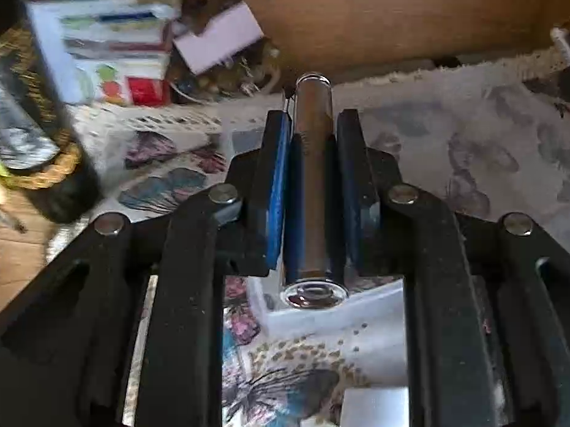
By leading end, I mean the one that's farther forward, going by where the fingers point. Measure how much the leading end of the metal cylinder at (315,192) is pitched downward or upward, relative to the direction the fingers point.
up by 11 degrees

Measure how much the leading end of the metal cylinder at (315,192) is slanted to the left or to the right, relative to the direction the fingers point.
0 degrees

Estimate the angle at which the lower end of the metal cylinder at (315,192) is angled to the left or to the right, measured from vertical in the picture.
0 degrees

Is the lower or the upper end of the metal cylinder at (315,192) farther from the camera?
upper

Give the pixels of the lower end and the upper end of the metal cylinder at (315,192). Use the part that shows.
(315,309) and (315,73)

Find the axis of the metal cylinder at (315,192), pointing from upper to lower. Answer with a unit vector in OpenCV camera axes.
(-0.06, 0.81, -0.58)

